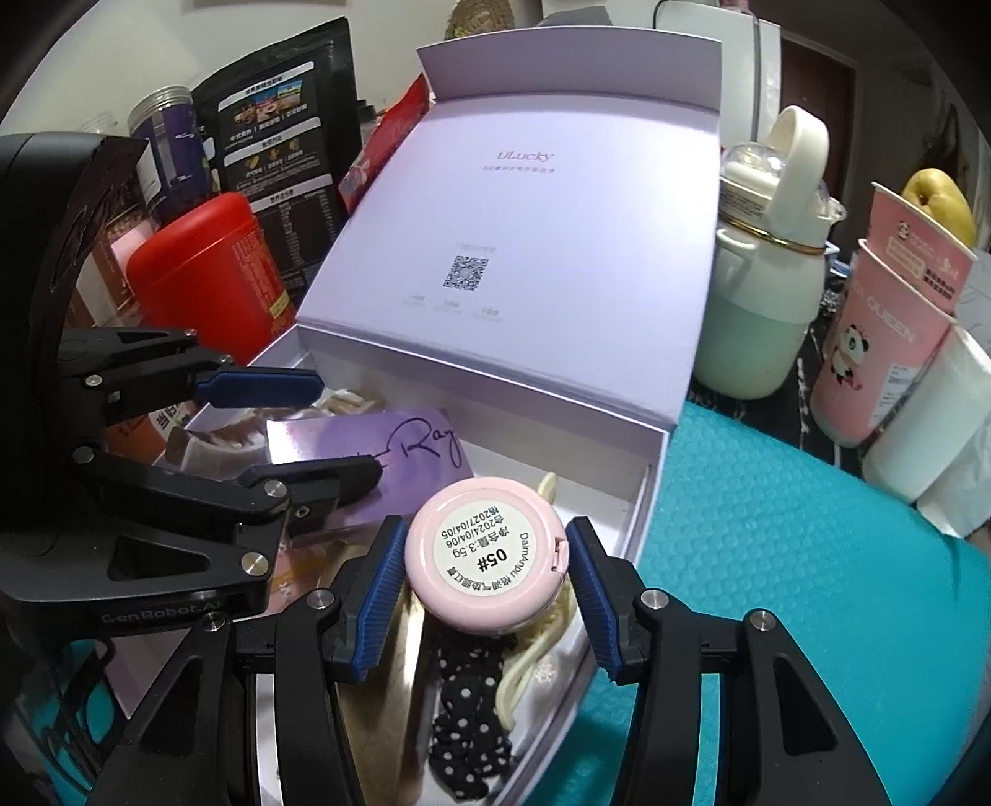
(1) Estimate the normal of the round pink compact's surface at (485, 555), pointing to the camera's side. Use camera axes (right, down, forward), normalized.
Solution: [-0.08, -0.64, -0.76]
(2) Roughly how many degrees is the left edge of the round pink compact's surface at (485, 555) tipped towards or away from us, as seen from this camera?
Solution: away from us by 6°
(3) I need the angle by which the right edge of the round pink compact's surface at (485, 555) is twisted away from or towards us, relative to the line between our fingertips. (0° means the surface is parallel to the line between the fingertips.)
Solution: towards us by 6°
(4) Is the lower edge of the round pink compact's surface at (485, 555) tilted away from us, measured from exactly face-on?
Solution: nope
